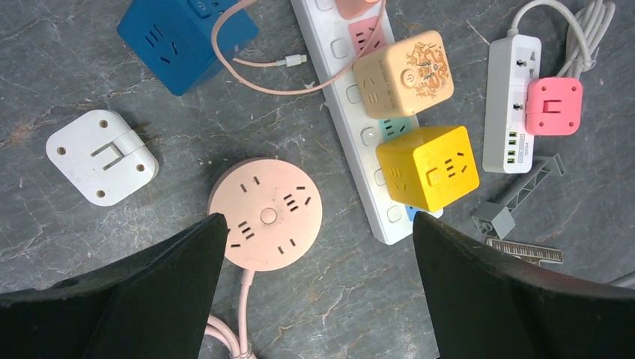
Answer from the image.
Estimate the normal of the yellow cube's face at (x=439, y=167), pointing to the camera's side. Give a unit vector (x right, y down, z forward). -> (0.35, 0.09, -0.93)
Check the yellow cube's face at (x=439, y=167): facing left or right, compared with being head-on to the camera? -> right
